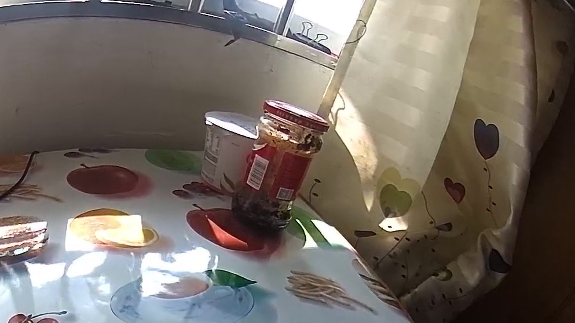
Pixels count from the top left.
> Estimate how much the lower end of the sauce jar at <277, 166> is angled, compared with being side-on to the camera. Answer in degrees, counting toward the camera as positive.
-17
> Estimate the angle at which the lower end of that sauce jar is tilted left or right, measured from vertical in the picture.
Left by 19 deg
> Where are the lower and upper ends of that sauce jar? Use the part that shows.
<255, 228> and <298, 106>
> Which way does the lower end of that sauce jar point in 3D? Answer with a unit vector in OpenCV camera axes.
[-0.34, 0.91, 0.25]
